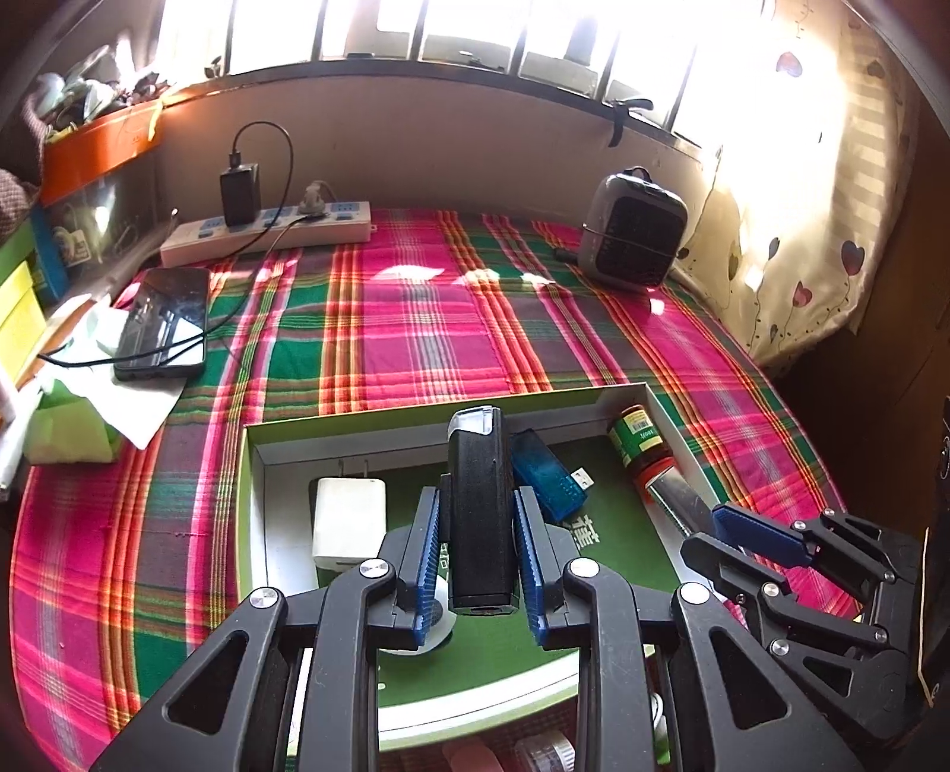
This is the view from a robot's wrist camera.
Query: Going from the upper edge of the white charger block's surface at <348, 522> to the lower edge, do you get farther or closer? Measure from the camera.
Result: Closer.
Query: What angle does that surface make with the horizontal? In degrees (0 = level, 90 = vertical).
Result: 1 degree.
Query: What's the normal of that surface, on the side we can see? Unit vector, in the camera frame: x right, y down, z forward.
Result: x=0.20, y=-0.70, z=-0.68
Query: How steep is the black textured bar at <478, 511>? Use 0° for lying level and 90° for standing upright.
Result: 7 degrees.
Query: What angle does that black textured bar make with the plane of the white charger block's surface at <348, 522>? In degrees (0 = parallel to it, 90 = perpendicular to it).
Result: 8 degrees.
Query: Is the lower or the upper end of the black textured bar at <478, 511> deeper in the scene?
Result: The upper end.
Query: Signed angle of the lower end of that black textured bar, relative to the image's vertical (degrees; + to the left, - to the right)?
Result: -3
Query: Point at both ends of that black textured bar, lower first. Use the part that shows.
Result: <483, 615> and <473, 406>
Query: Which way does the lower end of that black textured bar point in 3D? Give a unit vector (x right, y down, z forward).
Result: x=0.04, y=0.80, z=-0.60
